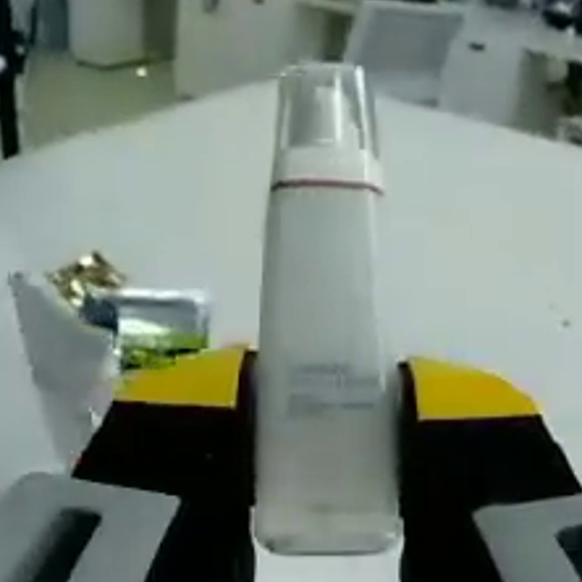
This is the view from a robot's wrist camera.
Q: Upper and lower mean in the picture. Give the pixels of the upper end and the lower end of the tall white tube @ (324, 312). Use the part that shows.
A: (324, 66) and (325, 553)
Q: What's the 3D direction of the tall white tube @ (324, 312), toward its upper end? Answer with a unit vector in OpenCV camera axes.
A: (0.04, -0.90, 0.44)
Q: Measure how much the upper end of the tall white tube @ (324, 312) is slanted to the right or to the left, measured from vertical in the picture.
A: 0°
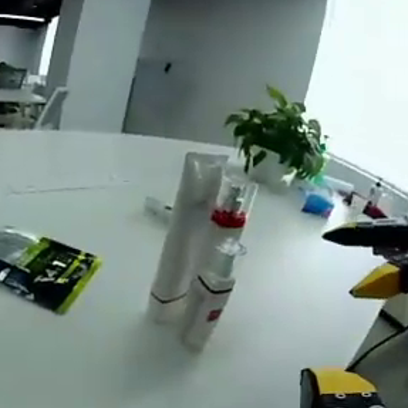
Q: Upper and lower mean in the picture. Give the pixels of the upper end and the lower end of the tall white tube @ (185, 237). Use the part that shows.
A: (209, 151) and (159, 322)
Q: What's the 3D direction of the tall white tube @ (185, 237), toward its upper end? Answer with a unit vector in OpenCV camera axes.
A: (0.27, -0.91, -0.31)
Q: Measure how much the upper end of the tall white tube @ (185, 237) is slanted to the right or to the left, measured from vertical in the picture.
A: 17° right
